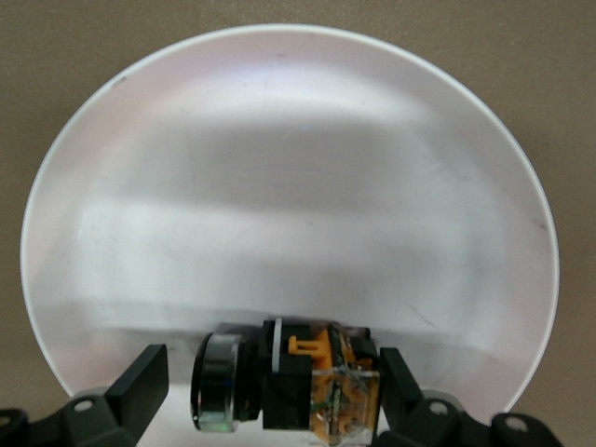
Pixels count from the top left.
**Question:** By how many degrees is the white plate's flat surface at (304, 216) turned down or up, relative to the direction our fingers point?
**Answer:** 12° down

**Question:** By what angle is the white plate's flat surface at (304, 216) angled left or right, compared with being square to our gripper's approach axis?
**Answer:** 3° left

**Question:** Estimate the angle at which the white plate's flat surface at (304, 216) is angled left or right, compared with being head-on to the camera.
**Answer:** 2° left

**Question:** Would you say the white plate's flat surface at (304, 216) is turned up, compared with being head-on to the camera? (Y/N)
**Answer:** N

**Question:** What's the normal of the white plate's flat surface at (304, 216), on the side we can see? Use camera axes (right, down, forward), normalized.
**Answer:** x=-0.05, y=0.32, z=-0.95

